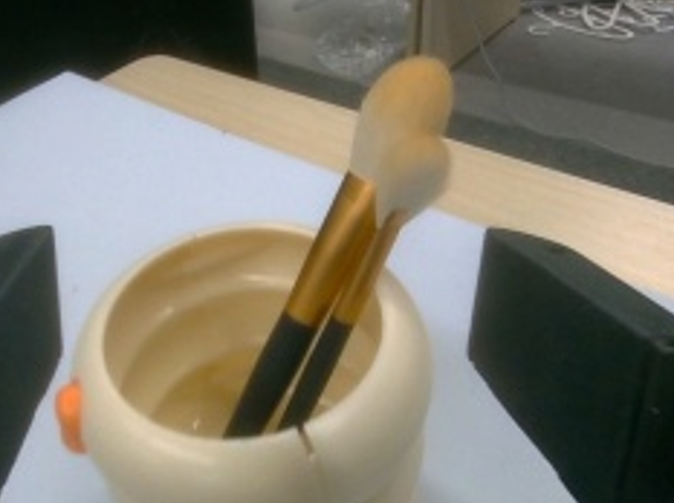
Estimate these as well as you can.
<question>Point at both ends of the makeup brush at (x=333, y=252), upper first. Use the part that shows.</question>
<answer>(x=423, y=55) and (x=244, y=444)</answer>
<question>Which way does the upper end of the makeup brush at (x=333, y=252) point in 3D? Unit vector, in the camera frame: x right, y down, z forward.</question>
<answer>[0.40, -0.87, -0.27]</answer>
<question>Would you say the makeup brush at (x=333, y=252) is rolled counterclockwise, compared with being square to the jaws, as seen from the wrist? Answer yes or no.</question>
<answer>no</answer>
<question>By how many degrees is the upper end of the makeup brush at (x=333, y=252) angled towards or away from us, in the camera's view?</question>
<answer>towards by 18°</answer>
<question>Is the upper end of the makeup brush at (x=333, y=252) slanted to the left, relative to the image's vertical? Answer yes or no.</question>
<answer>no</answer>
